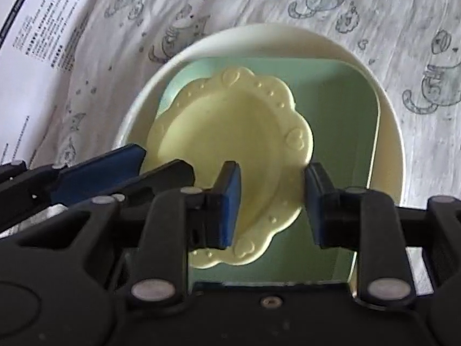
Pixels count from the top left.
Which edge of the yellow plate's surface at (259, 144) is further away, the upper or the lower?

upper

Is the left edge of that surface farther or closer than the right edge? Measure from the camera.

farther

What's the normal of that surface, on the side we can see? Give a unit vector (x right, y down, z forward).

(-0.56, -0.23, -0.80)

